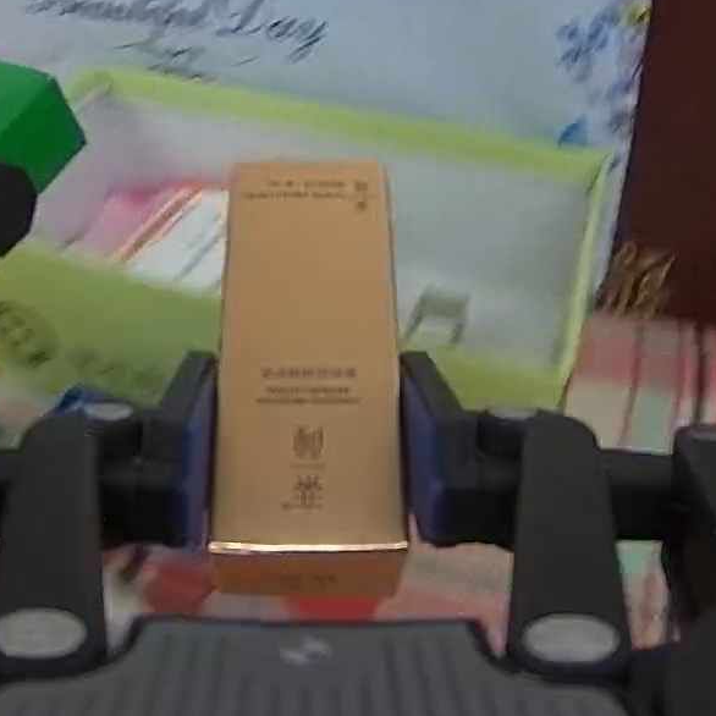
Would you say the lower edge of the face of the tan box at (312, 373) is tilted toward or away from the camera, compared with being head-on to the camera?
Toward the camera
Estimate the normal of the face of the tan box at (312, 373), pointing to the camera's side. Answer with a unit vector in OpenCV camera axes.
[0.01, -0.49, -0.87]
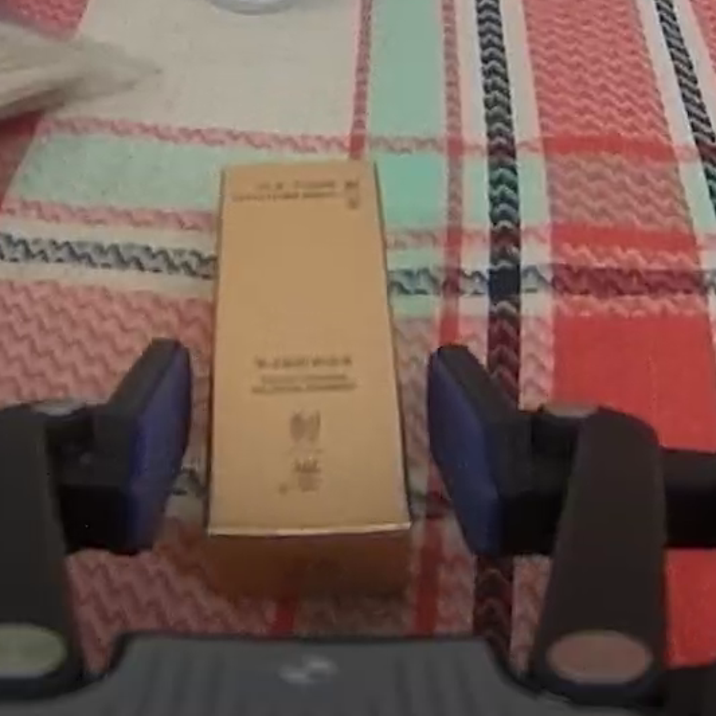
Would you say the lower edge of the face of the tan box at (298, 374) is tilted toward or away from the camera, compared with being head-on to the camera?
Toward the camera
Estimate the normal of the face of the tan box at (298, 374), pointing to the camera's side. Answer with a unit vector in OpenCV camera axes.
[0.00, -0.60, -0.80]
